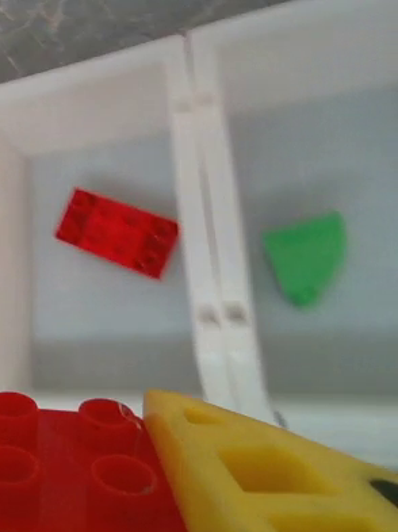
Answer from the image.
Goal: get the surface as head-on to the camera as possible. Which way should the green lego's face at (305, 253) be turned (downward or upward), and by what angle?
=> Turn it down by 9°.
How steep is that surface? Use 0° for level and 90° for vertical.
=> 3°.
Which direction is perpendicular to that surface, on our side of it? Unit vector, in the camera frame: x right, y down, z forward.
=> (-0.11, -0.13, -0.99)
